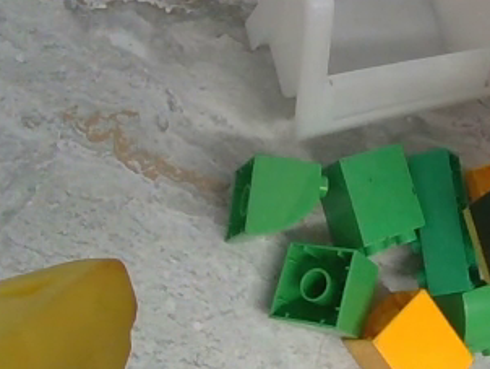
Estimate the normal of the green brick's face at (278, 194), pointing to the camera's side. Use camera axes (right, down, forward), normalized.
[0.25, -0.15, -0.96]

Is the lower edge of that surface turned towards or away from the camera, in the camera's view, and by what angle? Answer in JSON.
{"direction": "towards", "degrees": 8}

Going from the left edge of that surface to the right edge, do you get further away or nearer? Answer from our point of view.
Further away

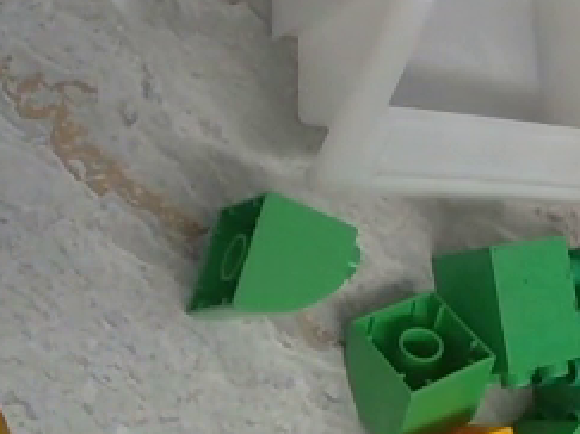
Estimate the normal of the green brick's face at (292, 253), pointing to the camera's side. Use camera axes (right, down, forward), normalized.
[0.44, -0.09, -0.89]

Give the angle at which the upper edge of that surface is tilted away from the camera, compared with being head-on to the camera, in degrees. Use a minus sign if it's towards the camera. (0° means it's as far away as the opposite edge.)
4

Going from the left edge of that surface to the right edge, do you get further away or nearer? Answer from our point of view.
Further away

